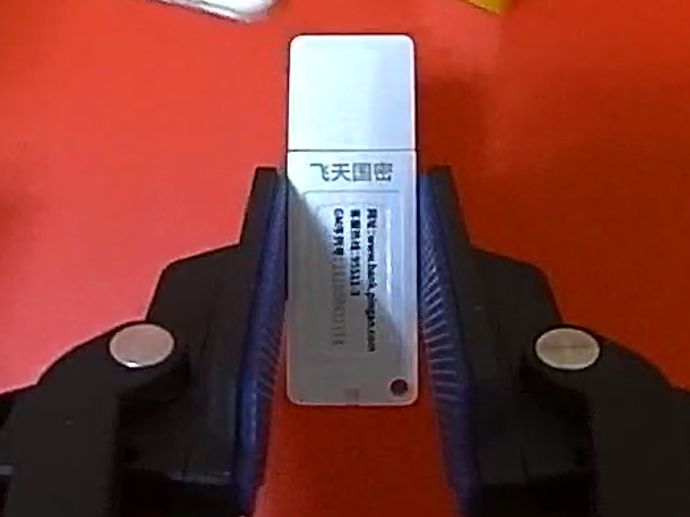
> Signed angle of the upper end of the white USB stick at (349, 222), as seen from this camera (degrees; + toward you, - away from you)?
-2
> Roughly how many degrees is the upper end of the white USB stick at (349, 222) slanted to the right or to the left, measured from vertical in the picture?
to the left by 1°
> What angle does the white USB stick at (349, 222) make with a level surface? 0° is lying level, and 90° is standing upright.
9°
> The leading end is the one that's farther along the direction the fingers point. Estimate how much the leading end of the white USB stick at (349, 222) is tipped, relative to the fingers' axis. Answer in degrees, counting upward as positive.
57
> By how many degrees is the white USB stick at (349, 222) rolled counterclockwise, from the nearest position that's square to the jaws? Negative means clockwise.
2
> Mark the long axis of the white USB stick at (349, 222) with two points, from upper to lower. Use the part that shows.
(344, 35) and (353, 408)
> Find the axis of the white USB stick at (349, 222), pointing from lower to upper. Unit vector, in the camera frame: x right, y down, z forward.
[-0.02, -1.00, 0.00]
